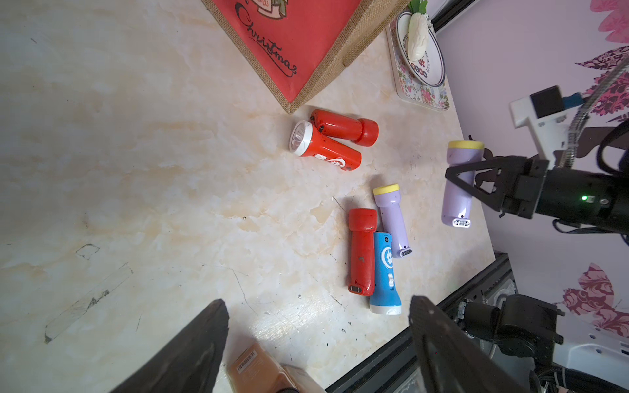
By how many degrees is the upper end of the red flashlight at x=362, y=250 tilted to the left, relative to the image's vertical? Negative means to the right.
0
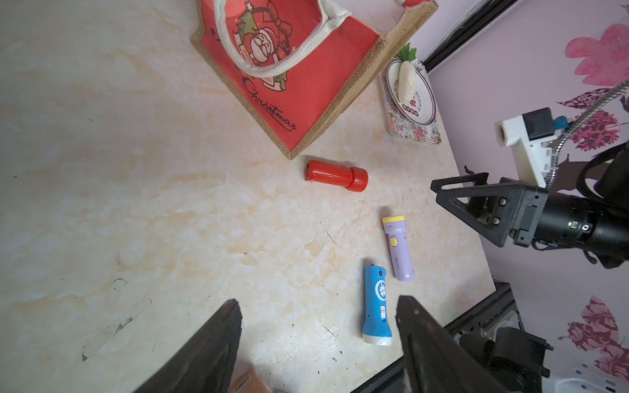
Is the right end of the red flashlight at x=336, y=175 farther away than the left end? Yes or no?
Yes
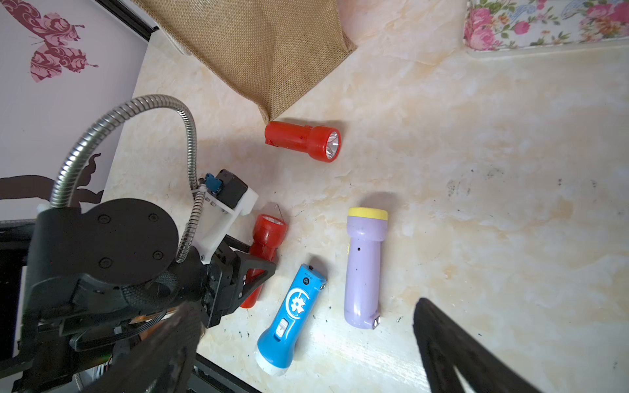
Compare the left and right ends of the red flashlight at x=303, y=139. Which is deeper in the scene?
The left end
